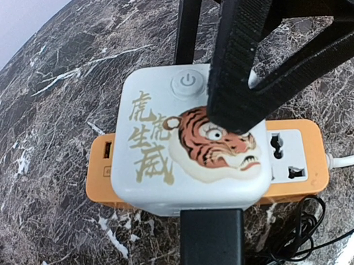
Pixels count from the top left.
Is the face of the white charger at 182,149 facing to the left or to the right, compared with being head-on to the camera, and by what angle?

8 degrees left

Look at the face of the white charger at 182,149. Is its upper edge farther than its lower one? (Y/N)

Y

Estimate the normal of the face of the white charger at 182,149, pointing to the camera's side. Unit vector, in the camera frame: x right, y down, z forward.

x=-0.14, y=-0.42, z=-0.89

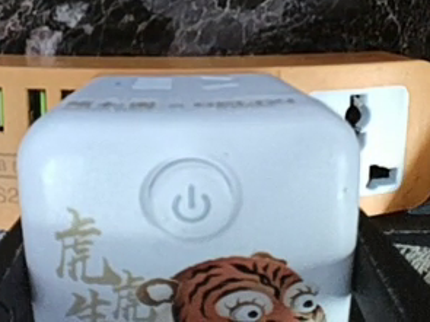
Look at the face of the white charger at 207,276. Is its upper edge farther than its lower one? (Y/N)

N

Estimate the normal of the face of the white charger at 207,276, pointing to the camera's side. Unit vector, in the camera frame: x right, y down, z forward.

x=0.09, y=0.26, z=-0.96

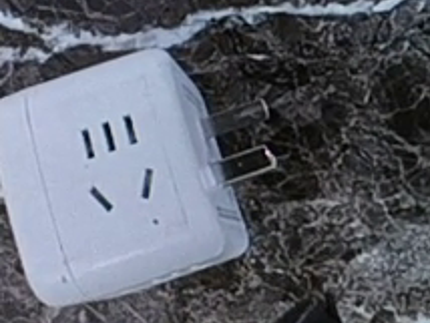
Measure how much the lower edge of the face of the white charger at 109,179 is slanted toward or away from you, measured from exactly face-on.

5 degrees toward

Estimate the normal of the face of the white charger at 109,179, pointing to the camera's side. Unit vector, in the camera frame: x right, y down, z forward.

x=-0.16, y=-0.10, z=-0.98

